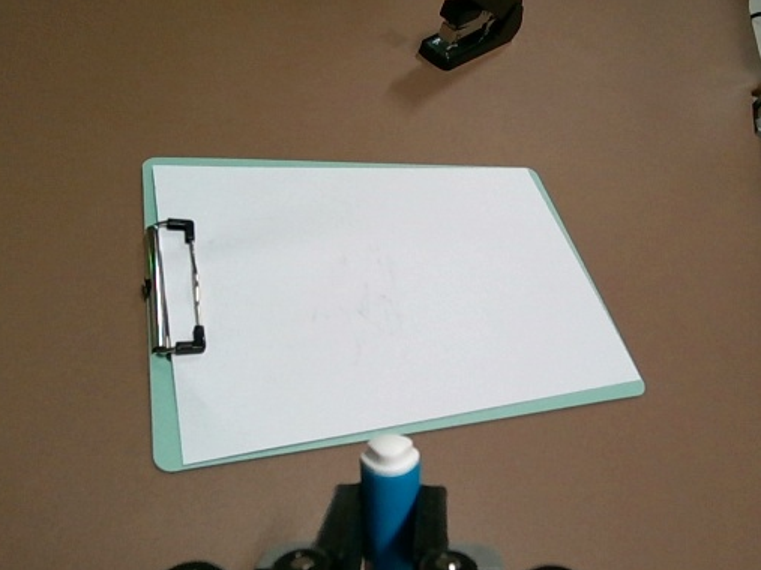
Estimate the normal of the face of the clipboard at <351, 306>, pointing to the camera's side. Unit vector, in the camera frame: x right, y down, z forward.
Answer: (0.23, -0.60, -0.76)
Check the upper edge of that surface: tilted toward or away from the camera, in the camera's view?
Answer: away
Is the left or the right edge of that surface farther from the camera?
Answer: right
